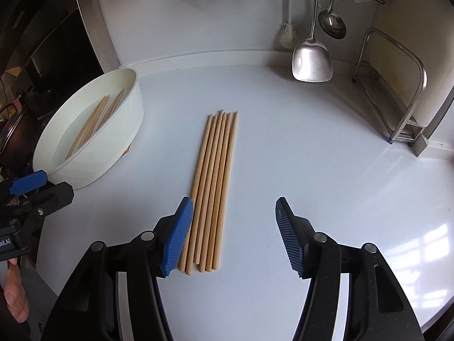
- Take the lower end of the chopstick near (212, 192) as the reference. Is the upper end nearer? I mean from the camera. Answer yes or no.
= No
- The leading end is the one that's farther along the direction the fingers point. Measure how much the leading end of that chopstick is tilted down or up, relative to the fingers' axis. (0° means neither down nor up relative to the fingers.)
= Up by 41°
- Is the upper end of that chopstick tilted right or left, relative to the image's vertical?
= Right
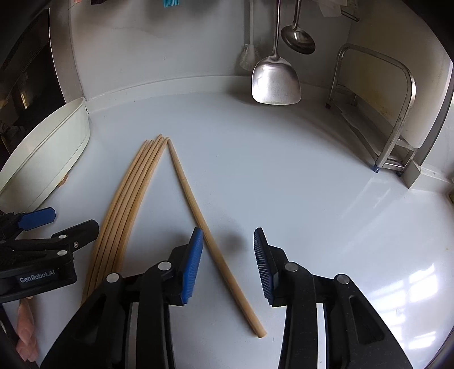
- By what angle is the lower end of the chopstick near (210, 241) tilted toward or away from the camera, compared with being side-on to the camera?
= Toward by 34°
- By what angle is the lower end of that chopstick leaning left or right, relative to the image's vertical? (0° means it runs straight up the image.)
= Right by 26°
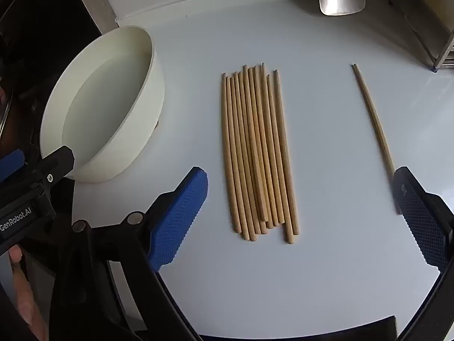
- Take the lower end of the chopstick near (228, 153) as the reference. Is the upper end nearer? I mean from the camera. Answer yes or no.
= No
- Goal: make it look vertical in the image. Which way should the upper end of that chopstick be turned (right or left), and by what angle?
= Turn it right by 4°
